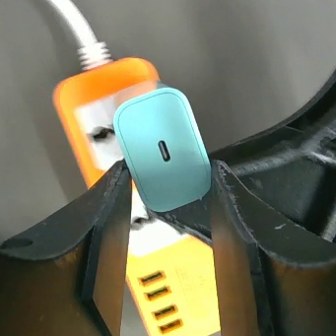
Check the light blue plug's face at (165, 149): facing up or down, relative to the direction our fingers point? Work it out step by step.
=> Normal (right, down, forward): x=0.03, y=0.27, z=-0.96
Fingers: x=0.01, y=-0.84, z=0.55
Result: Up.
